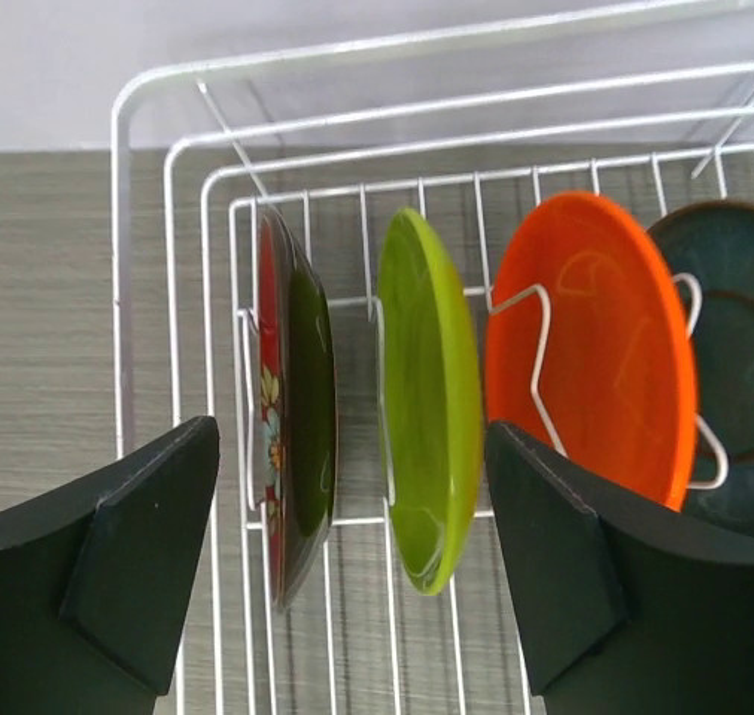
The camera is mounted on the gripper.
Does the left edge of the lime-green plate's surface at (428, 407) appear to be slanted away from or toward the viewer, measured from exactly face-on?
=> Away from the viewer.
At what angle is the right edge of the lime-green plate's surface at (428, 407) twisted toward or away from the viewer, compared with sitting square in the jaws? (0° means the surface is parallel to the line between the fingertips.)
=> 81° toward the viewer.
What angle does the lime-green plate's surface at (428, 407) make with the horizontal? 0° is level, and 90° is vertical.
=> 75°.
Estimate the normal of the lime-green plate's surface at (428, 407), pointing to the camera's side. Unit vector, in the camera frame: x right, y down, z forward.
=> x=-0.98, y=0.05, z=-0.18
